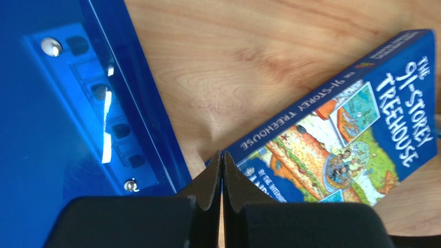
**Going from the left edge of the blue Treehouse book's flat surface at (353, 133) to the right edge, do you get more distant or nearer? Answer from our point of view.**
More distant

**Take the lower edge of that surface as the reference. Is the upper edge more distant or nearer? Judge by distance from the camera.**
Nearer

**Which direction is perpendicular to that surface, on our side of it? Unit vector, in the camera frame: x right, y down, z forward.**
(0.30, 0.32, -0.90)

